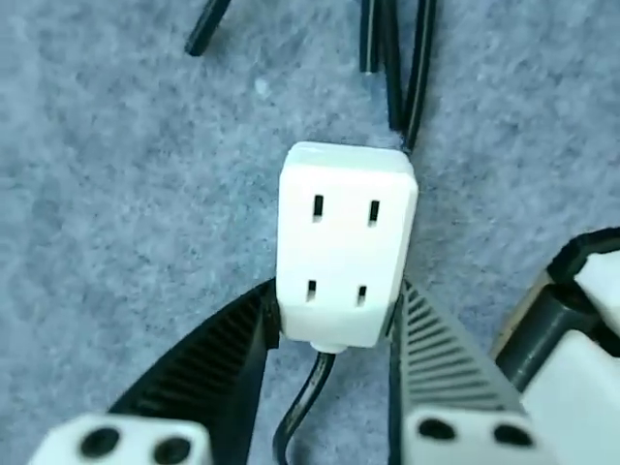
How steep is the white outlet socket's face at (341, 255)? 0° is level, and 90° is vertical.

10°.

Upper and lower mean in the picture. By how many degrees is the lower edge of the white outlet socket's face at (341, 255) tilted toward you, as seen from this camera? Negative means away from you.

-34

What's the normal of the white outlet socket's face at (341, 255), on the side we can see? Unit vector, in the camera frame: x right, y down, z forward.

x=-0.06, y=0.51, z=-0.86

